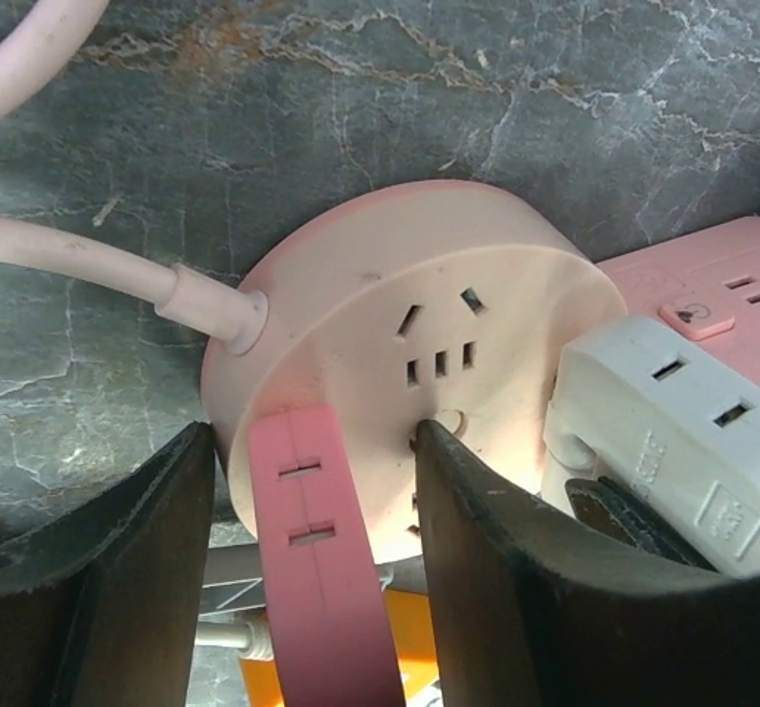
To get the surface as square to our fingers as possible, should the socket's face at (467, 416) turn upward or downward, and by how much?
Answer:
turn it down by 12 degrees
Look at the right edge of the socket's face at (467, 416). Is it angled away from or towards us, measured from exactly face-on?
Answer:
away
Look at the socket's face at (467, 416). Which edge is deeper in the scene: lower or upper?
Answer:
lower
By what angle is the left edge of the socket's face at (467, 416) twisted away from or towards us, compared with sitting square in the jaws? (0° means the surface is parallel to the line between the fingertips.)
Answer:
towards by 18 degrees
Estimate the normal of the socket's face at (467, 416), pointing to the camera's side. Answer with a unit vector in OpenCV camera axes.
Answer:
x=0.39, y=0.58, z=-0.71
